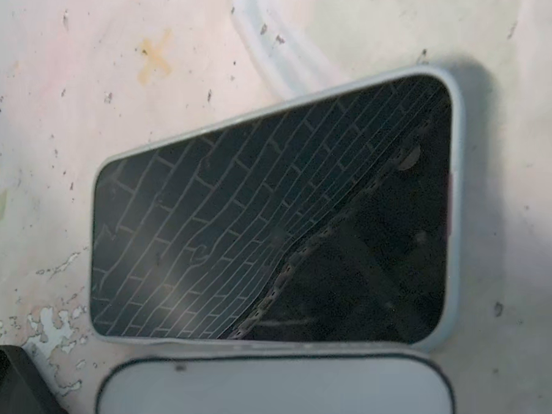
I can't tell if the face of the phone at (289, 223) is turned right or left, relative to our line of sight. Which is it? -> Left
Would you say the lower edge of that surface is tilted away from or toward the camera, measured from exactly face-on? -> Toward
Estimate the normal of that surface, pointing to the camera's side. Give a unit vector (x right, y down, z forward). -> (-0.50, -0.26, -0.83)
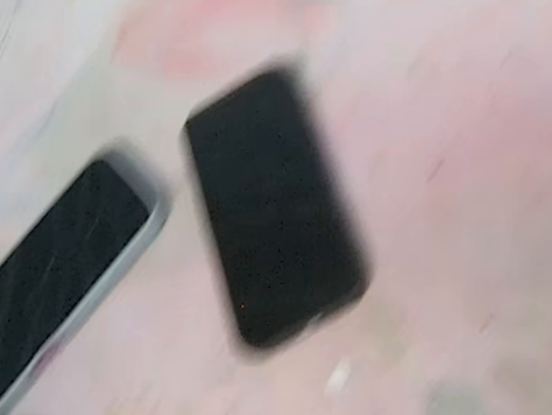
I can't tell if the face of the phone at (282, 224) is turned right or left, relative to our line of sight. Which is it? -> Left
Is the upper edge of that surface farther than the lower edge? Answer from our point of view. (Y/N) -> Y
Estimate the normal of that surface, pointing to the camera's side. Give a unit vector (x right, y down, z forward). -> (-0.43, -0.37, -0.82)
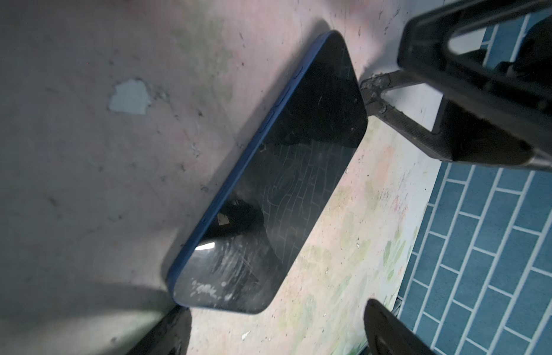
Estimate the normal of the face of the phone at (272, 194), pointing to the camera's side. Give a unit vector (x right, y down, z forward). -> (0.65, 0.23, -0.72)
